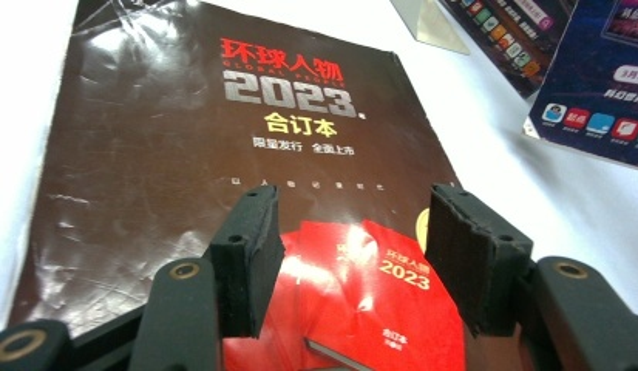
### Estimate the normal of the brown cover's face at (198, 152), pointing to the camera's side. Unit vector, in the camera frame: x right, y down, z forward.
x=0.40, y=-0.52, z=-0.75

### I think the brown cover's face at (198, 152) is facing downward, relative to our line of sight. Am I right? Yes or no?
no

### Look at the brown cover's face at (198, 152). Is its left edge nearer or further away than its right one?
nearer

